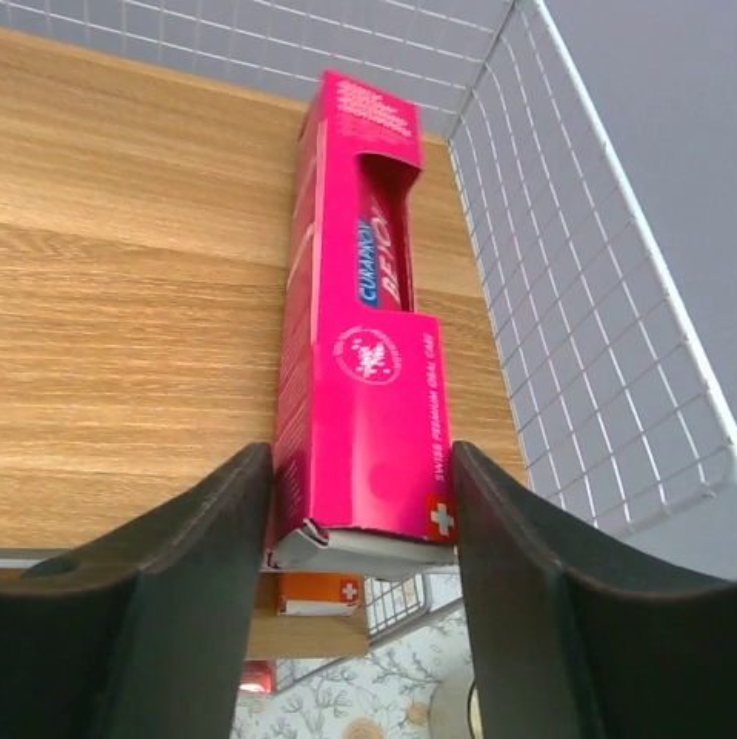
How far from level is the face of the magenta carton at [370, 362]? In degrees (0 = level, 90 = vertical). 1°
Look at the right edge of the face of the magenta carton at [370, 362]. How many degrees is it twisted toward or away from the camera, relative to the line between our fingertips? Away from the camera by 19°
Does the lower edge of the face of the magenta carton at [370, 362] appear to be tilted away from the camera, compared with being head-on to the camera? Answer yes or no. No
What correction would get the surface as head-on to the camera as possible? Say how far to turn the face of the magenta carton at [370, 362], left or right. Turn it left by 23°
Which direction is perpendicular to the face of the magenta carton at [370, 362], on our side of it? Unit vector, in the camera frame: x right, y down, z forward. x=0.33, y=-0.53, z=-0.78
